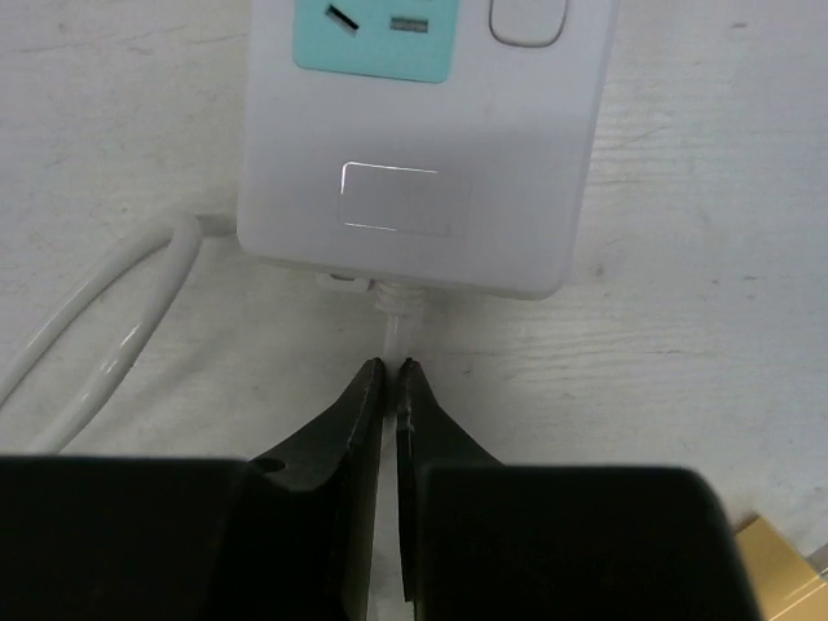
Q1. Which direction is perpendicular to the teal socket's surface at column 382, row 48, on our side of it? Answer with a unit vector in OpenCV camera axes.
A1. x=-0.07, y=0.17, z=-0.98

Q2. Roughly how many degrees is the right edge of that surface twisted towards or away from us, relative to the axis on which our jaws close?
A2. Towards by 4°

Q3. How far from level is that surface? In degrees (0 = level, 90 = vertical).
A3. 3°

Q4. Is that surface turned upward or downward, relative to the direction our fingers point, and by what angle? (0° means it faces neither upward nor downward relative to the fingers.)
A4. Up by 40°

